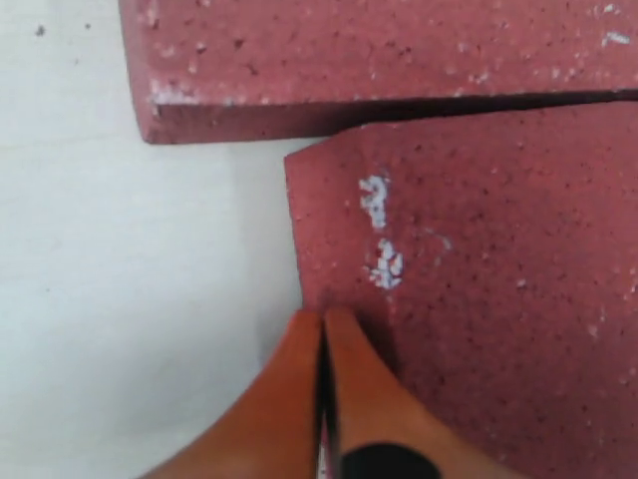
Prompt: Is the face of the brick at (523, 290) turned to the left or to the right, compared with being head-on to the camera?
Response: to the right

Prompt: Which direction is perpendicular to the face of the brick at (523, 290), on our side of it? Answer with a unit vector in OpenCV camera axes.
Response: (0.37, -0.04, -0.93)

